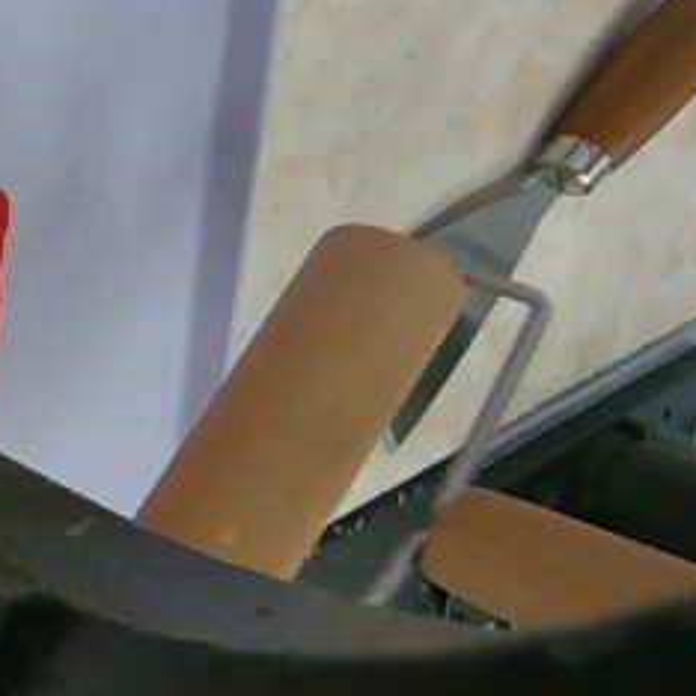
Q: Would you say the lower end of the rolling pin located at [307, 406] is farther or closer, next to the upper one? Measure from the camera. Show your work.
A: Ends: lower [202, 566]; upper [417, 240]
Axis, upper to lower (right, down, forward): [-0.45, 0.78, -0.43]
Result: Closer
